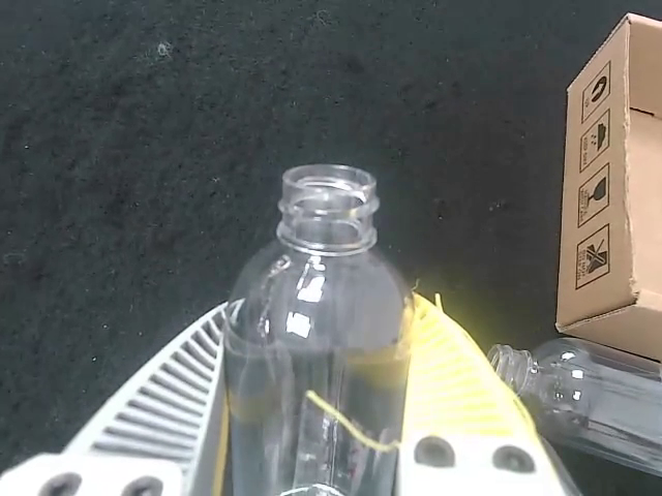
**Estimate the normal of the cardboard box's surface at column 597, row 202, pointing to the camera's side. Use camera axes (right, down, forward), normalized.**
x=-0.96, y=-0.29, z=-0.01

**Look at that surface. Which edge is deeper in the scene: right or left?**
The left edge

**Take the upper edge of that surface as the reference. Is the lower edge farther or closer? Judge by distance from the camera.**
Closer

